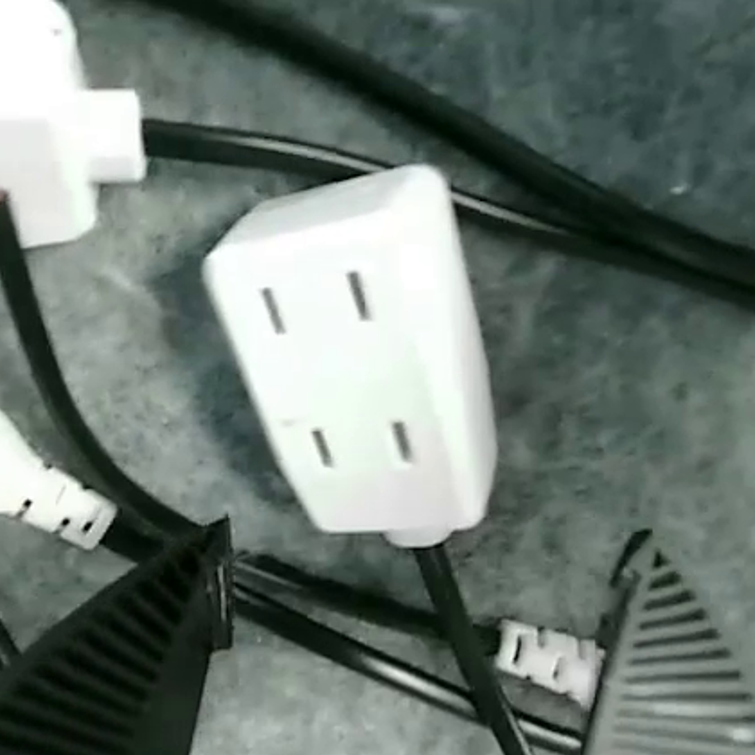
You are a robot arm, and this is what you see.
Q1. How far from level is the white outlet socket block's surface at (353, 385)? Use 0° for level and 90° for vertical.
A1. 19°

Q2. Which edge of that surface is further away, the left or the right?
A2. left

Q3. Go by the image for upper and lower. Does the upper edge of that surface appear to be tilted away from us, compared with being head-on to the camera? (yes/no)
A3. no

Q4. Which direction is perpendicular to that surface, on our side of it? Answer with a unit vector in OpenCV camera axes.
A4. x=-0.17, y=0.55, z=-0.82

